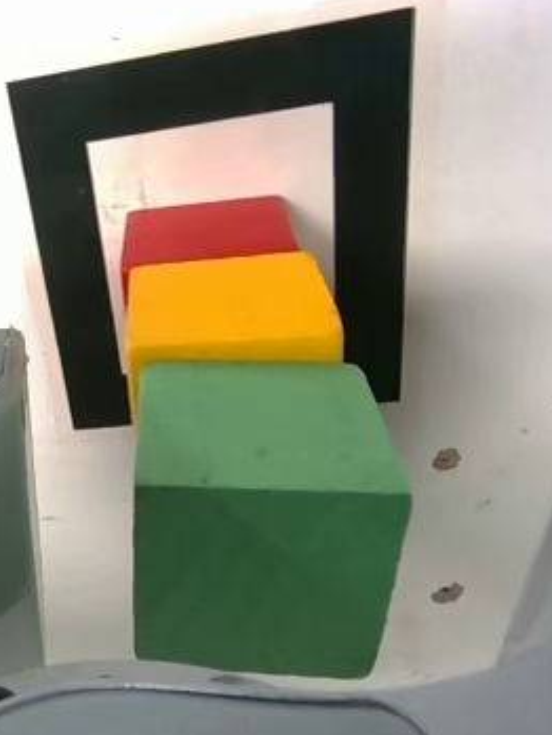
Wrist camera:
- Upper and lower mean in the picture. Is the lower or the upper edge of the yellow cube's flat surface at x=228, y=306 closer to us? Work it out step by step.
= Normal (right, down, forward): x=0.01, y=-0.86, z=-0.52
Result: Lower.
